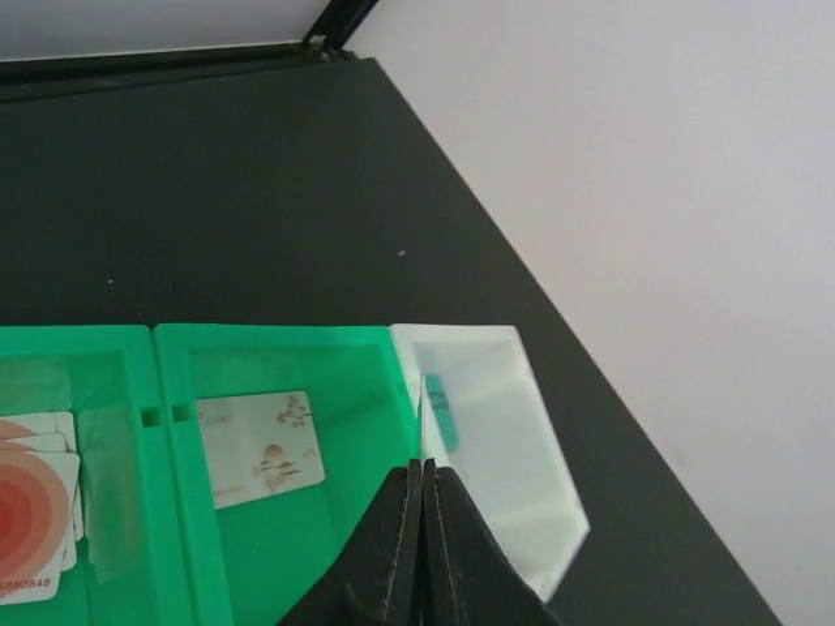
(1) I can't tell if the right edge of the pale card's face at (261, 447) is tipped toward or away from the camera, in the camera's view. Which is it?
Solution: away from the camera
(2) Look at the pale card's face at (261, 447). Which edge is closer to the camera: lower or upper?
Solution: the lower edge
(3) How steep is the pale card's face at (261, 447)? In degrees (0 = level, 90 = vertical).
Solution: 2°
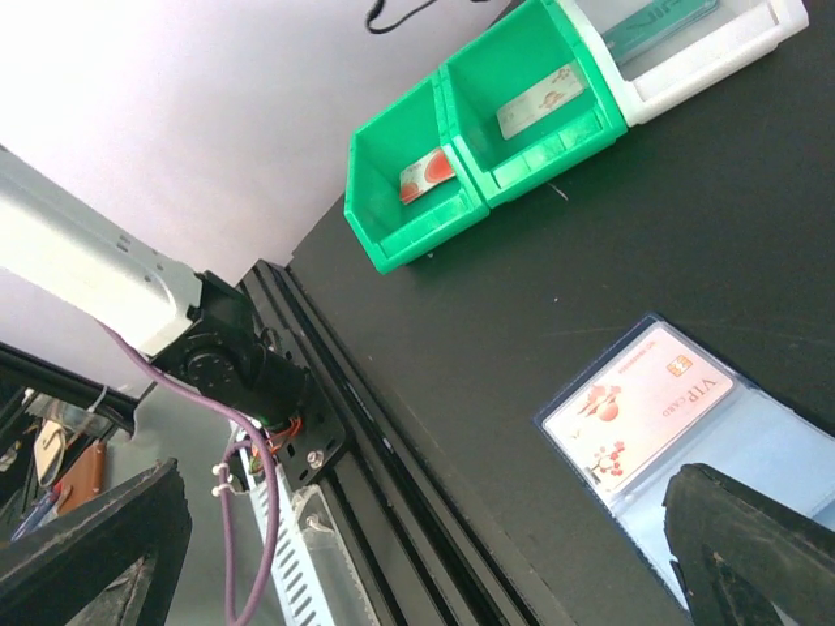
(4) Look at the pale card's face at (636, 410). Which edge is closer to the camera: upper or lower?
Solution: the lower edge
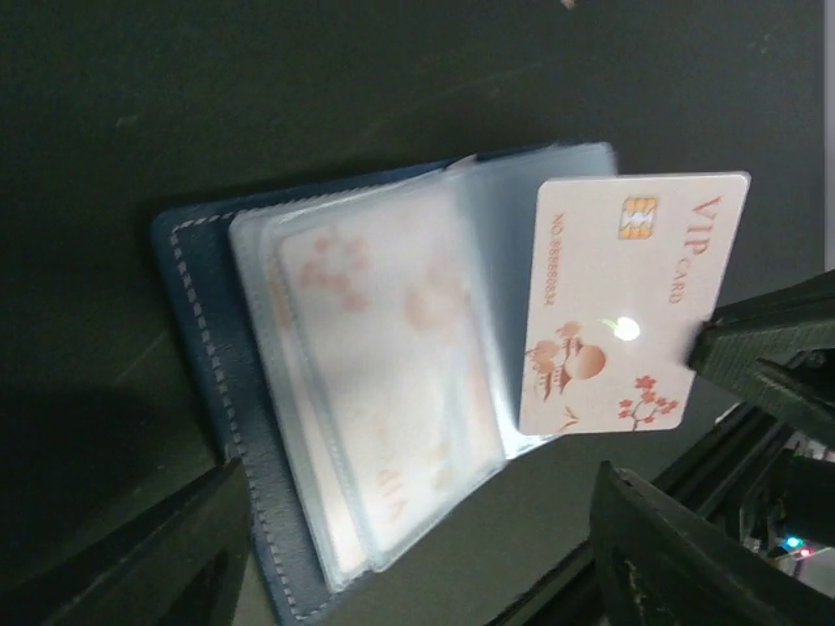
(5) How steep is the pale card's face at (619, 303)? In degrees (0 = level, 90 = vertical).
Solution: 47°
